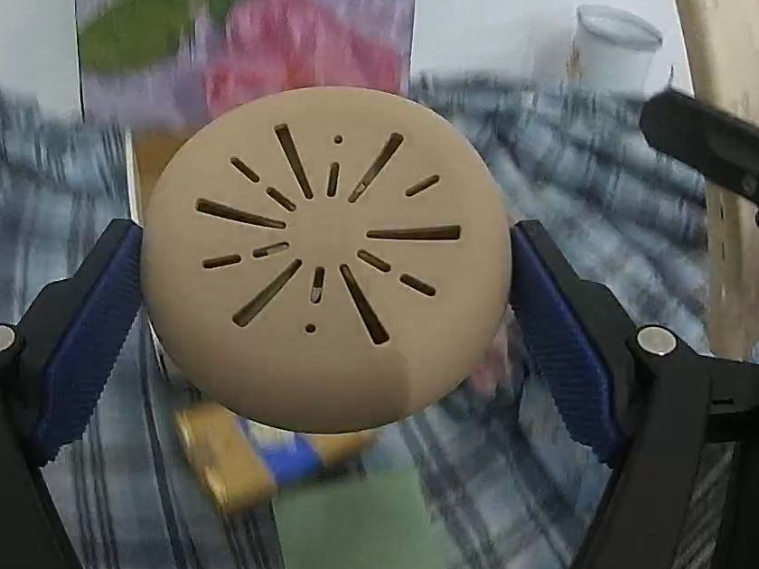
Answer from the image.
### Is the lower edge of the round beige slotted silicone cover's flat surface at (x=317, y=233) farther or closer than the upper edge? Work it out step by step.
Normal (right, down, forward): (0.06, -0.32, -0.95)
Result: Closer.

